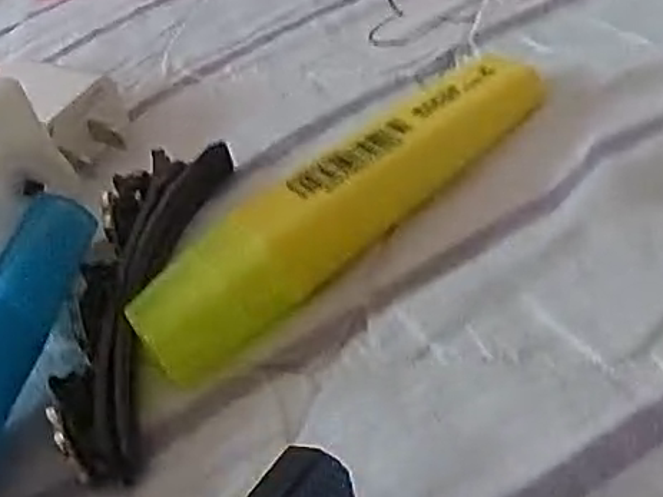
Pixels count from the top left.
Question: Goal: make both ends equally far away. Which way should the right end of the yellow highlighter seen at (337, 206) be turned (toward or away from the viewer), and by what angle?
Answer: turn it 18 degrees toward the viewer

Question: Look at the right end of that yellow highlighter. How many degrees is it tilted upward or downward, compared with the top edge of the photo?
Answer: 37 degrees upward

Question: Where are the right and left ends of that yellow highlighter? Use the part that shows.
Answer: (534, 67) and (149, 353)

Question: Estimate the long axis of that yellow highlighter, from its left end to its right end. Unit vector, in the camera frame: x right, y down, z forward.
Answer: [0.78, -0.58, 0.25]

